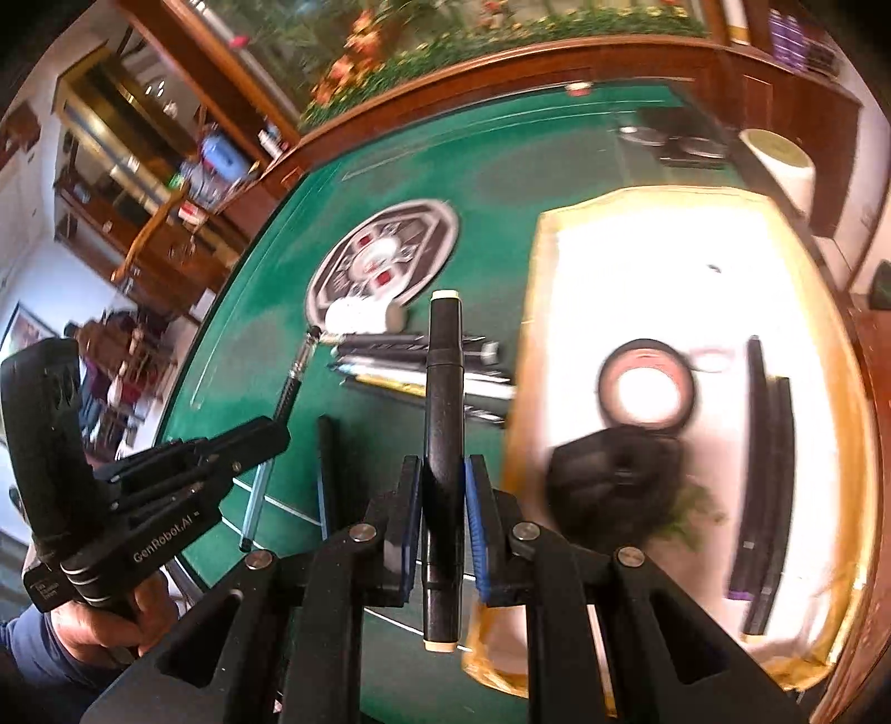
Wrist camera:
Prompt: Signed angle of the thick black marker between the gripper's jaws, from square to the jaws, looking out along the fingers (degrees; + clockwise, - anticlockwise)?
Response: 1

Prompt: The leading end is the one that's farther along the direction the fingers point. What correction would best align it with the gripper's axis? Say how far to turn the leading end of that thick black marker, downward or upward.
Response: Turn it down by 54 degrees.

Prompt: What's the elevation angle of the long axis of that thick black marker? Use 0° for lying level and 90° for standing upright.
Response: 8 degrees.

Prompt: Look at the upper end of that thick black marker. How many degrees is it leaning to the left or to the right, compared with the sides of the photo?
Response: Right by 1 degree.

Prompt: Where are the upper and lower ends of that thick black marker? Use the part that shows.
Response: [446, 290] and [441, 652]

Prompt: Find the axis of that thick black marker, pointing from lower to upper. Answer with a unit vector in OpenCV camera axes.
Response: (0.01, -0.92, 0.39)

